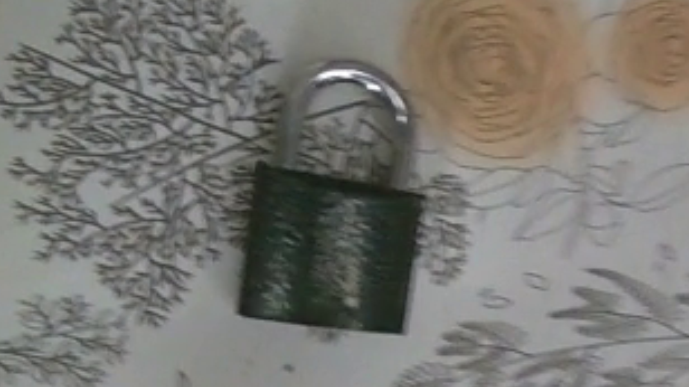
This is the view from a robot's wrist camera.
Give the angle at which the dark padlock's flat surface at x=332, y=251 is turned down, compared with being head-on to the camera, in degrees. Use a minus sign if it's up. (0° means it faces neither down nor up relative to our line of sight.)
8
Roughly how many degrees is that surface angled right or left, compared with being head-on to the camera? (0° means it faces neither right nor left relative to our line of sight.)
11 degrees right
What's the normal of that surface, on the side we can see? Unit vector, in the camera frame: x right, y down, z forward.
x=0.19, y=0.07, z=-0.98
